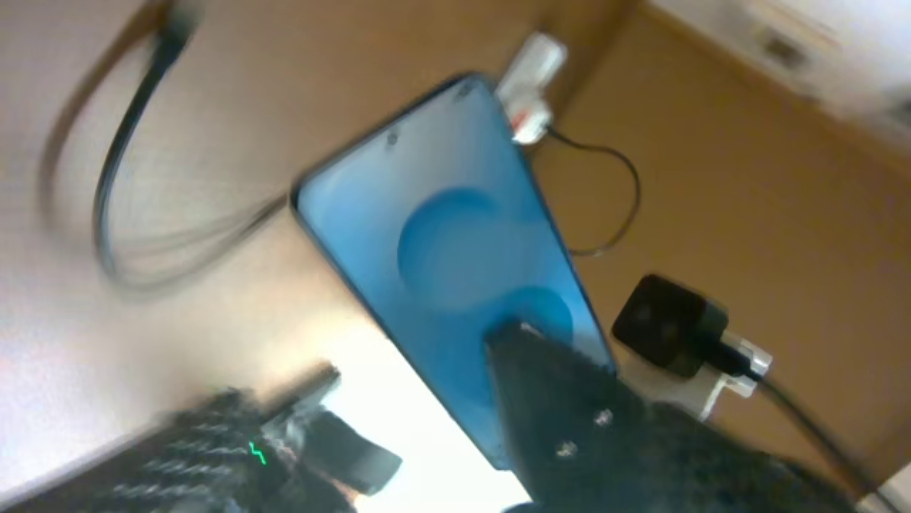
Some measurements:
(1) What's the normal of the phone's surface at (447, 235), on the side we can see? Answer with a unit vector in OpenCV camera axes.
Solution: [0.41, 0.30, -0.86]
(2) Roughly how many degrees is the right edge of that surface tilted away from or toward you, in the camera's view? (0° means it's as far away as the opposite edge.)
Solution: 24 degrees away from me
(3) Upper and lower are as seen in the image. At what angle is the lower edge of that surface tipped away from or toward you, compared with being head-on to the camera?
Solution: 17 degrees away from me
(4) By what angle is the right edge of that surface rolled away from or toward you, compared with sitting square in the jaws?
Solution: 25 degrees away from me
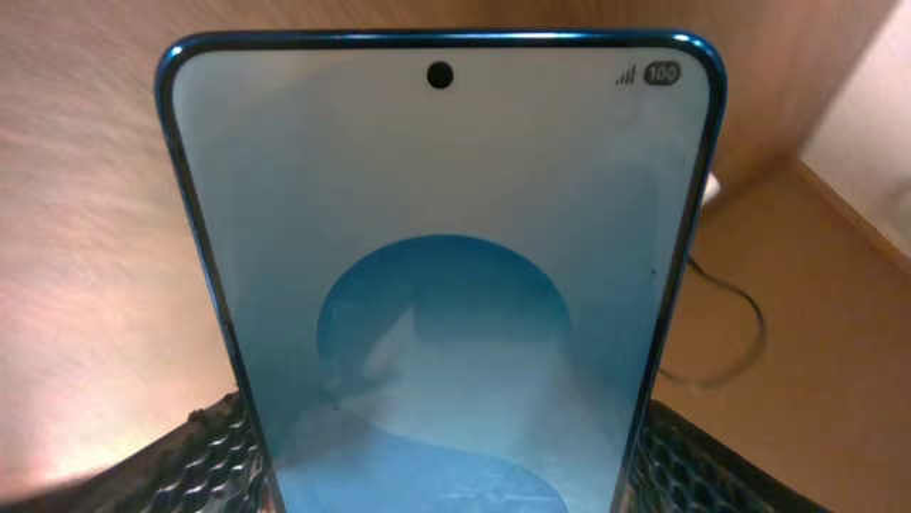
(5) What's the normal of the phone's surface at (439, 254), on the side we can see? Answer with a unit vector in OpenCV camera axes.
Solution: [0.00, 0.43, -0.90]
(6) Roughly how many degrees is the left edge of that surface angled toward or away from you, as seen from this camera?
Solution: 2 degrees away from me
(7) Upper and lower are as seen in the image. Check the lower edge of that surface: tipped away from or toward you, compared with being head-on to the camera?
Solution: Away from me
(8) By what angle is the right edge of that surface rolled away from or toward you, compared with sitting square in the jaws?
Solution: 0 degrees
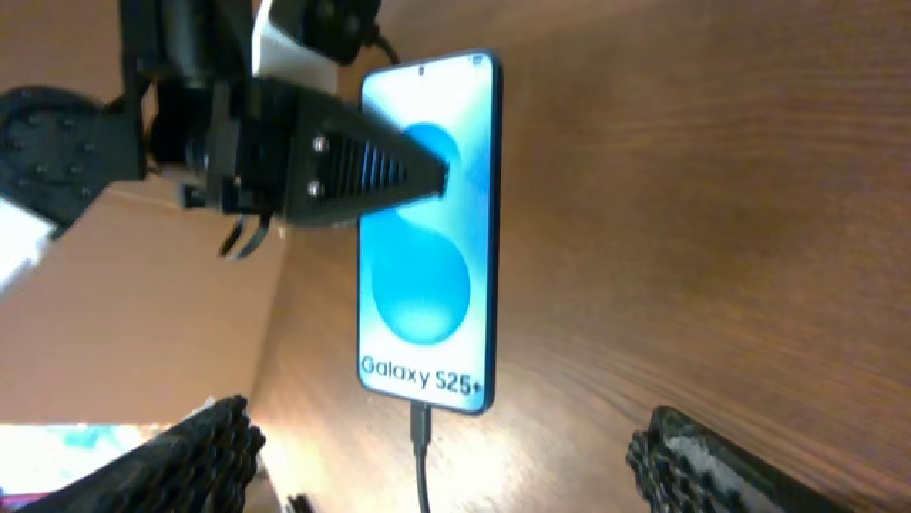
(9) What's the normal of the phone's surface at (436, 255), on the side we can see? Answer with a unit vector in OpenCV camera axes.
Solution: [-0.49, 0.03, -0.87]
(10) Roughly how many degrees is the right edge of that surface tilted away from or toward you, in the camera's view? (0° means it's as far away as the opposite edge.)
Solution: 32 degrees toward me
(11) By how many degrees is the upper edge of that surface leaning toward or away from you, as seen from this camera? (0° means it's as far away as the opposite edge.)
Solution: 2 degrees toward me
